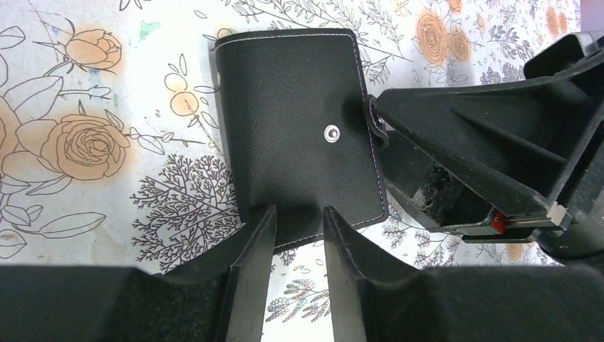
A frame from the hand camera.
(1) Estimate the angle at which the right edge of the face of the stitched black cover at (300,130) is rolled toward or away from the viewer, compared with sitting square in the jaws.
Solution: 23° away
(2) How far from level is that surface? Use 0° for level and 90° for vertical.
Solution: 10°
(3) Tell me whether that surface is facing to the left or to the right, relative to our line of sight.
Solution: right
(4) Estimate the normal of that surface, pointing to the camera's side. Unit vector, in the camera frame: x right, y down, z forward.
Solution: x=0.39, y=-0.02, z=-0.92
